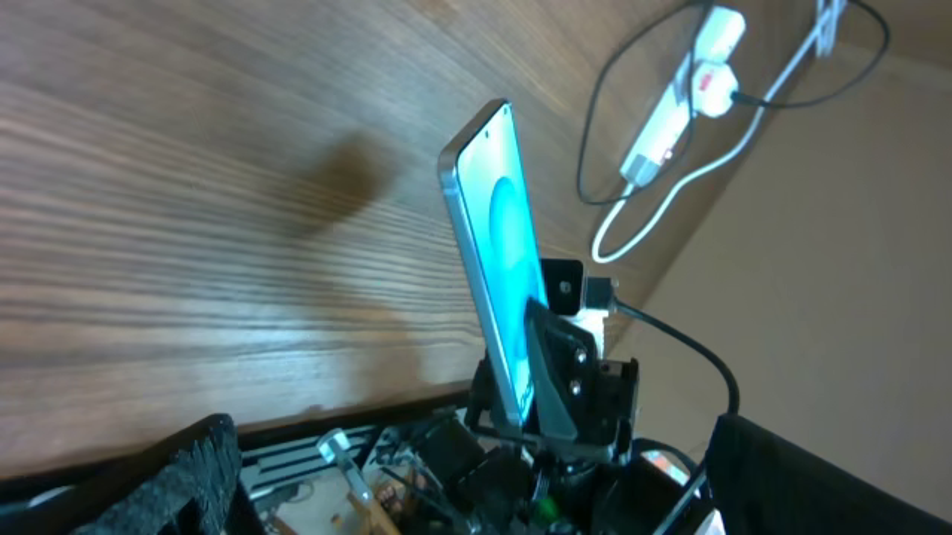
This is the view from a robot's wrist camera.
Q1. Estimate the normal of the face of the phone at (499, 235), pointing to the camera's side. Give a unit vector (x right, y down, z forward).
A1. (0.90, 0.05, -0.42)

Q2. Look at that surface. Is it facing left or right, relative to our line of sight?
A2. Right

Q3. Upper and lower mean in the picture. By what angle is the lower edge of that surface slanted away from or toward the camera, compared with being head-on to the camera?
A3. Away by 4 degrees

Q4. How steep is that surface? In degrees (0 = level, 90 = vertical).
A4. 33 degrees

